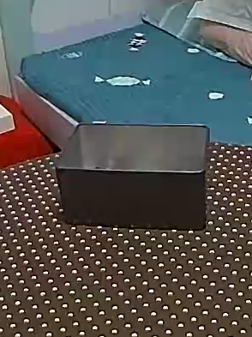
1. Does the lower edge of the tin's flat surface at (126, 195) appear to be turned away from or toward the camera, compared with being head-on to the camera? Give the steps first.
Normal (right, down, forward): x=-0.18, y=0.54, z=-0.82
Result: Away
